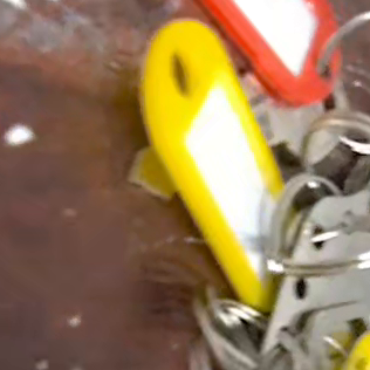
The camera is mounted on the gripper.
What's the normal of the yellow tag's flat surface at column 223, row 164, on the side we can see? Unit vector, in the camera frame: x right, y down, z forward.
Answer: [0.75, -0.10, -0.65]
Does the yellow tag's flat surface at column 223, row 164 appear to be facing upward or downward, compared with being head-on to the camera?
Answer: up
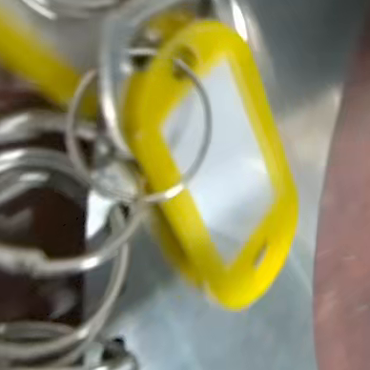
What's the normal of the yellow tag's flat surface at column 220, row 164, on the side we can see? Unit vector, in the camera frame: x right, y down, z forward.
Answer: [0.63, 0.32, -0.71]
